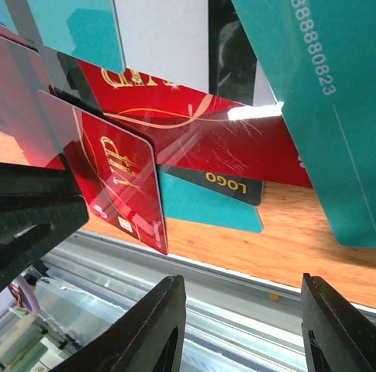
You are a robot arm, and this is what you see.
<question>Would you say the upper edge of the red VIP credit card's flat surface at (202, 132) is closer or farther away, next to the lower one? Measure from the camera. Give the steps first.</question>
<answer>Normal (right, down, forward): (-0.55, 0.64, -0.54)
Result: closer</answer>
